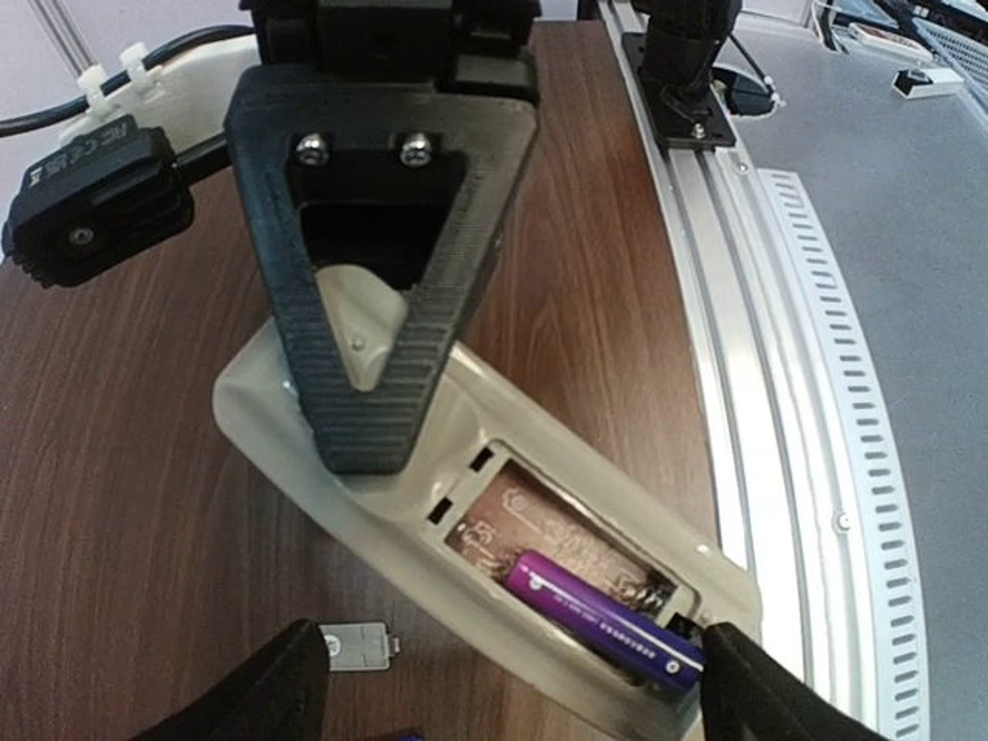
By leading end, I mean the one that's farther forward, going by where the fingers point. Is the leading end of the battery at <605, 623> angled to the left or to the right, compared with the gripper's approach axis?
Left

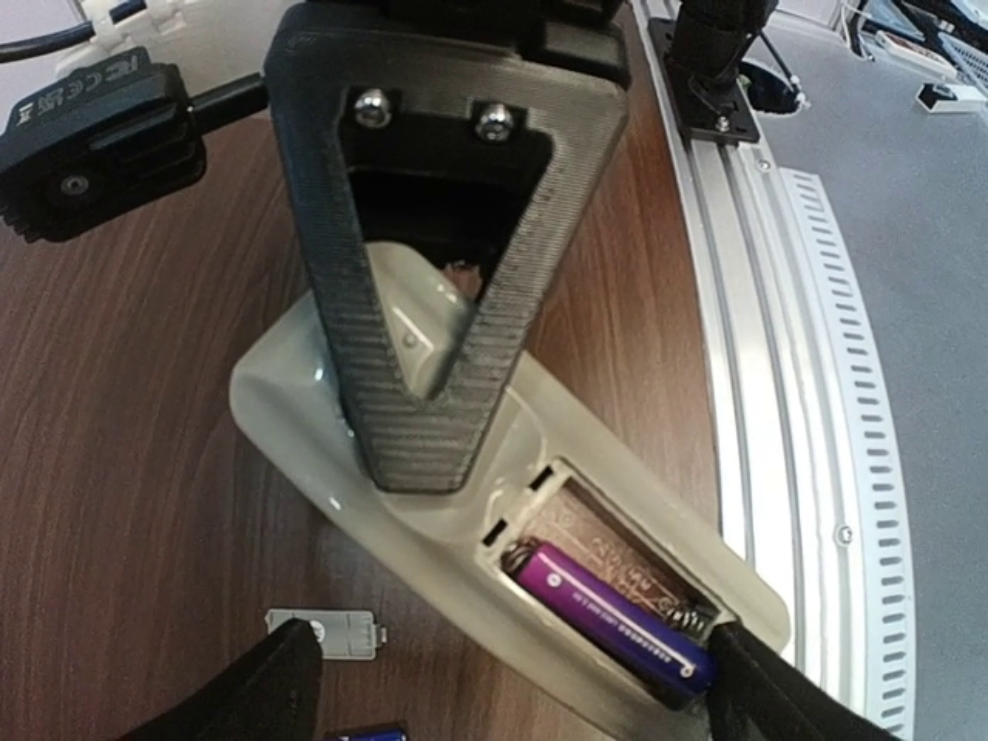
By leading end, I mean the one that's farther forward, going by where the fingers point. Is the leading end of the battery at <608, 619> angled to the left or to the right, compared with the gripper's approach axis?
Left

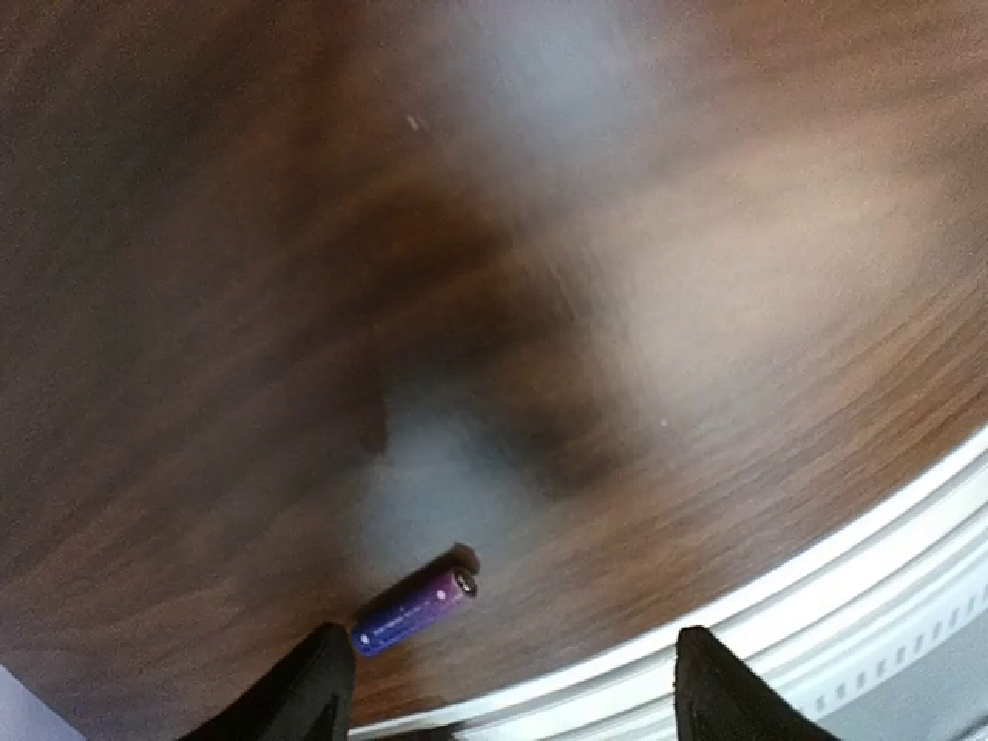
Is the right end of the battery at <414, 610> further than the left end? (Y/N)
N

